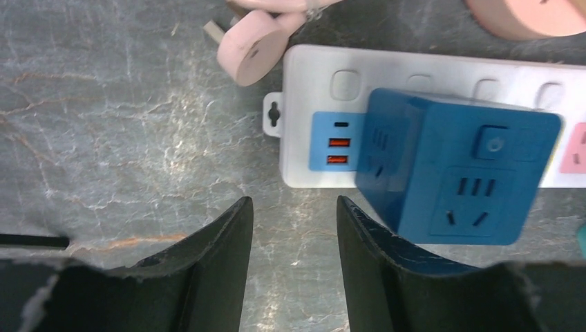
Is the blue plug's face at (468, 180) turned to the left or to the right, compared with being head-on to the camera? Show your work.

Normal (right, down, forward): (0.10, 0.32, -0.94)
Result: to the right

